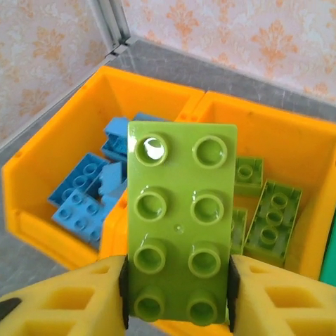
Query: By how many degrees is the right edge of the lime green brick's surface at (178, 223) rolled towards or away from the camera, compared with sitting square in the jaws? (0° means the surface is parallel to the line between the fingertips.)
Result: Towards the camera by 3°.
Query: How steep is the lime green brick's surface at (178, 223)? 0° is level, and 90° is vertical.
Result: 40°.
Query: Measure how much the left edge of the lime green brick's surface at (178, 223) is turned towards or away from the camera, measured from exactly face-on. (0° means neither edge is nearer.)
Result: Away from the camera by 4°.
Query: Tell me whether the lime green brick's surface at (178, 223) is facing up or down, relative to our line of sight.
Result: Down.
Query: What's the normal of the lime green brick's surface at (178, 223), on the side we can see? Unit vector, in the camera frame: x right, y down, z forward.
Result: [-0.10, 0.10, -0.99]
